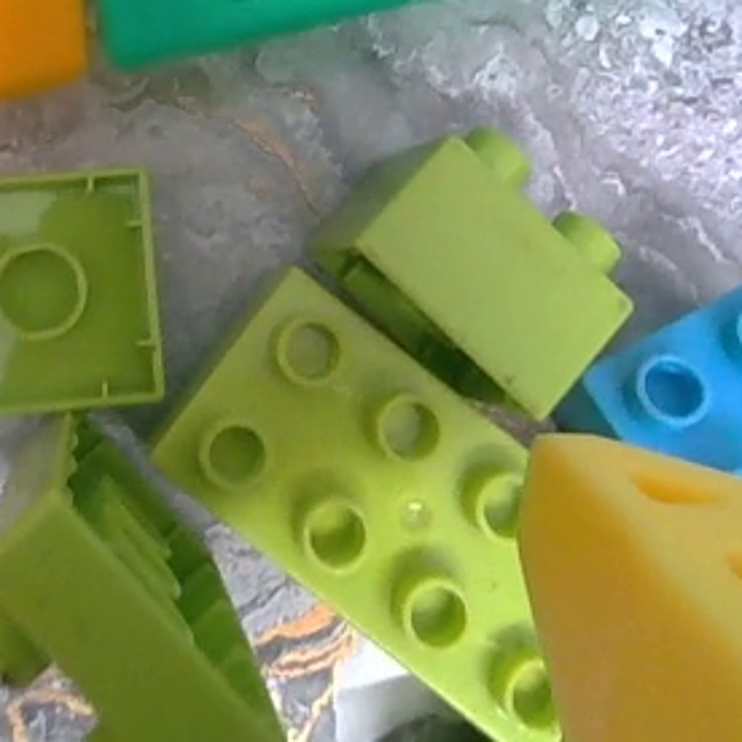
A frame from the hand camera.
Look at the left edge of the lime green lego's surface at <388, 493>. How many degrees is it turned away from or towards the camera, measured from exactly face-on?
towards by 14 degrees
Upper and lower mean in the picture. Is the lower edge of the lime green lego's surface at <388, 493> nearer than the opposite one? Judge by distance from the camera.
no
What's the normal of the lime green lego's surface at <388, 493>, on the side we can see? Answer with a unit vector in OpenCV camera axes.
x=0.22, y=0.11, z=-0.97
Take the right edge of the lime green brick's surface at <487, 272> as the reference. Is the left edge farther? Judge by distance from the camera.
no
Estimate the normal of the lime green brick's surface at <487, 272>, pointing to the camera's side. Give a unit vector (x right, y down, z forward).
x=0.26, y=0.09, z=-0.96
